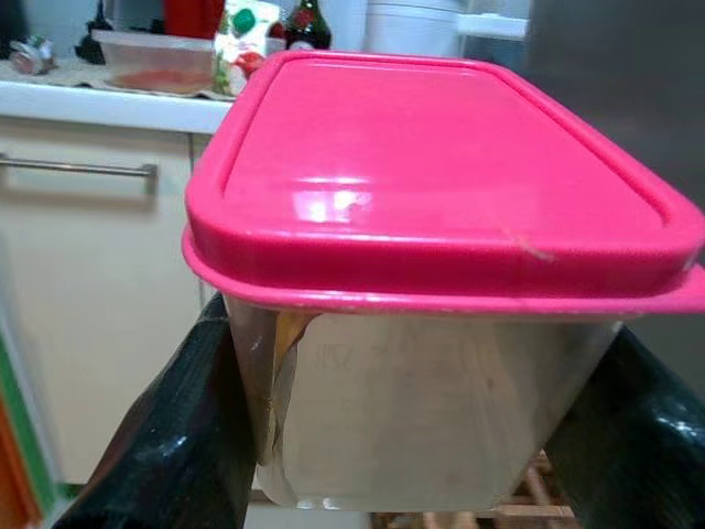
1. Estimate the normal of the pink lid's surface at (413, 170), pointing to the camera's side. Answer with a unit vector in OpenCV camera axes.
x=0.04, y=-0.79, z=-0.61
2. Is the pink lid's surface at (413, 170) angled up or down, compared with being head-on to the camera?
up
